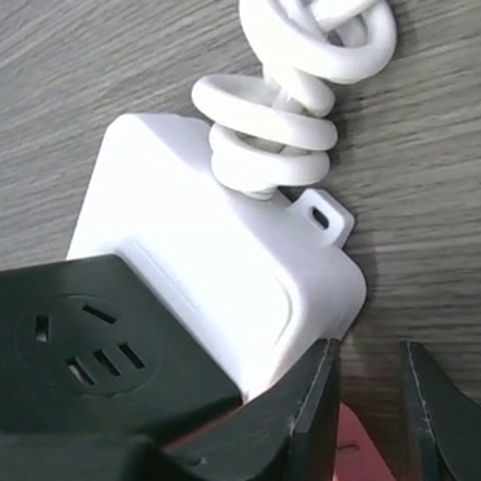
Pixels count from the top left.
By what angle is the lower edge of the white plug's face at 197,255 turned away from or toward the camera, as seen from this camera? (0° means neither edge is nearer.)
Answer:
Away by 6°
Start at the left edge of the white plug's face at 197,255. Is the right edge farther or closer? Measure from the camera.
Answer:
Closer
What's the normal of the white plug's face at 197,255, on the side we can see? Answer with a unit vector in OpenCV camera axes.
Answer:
x=-0.66, y=0.05, z=-0.75
